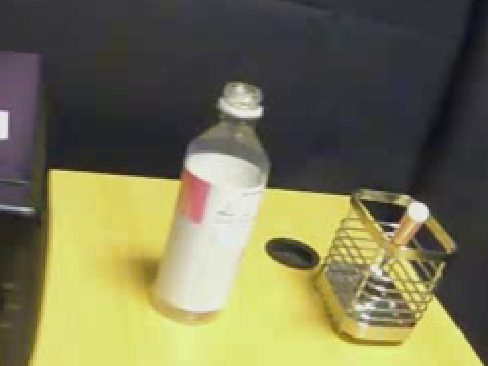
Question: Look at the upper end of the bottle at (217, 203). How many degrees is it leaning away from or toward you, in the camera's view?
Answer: toward me by 6 degrees

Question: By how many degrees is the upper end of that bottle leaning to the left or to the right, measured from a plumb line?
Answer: to the left by 1 degree

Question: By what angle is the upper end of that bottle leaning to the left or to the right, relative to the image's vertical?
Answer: to the right by 13 degrees

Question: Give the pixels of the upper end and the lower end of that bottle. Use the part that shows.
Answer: (240, 84) and (186, 320)

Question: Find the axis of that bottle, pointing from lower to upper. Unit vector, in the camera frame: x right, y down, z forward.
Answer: [0.20, -0.98, -0.06]

